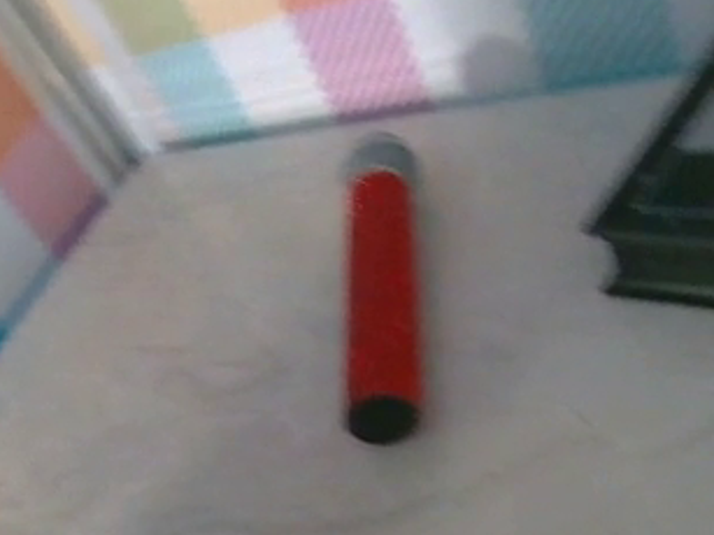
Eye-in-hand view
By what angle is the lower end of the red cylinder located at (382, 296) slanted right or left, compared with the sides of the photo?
1° right
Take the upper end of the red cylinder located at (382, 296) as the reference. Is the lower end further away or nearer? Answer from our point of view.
Nearer
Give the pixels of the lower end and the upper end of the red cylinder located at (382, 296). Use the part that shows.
(386, 443) and (378, 138)
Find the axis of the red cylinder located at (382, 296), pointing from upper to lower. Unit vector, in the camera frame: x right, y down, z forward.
[0.01, 0.64, -0.77]
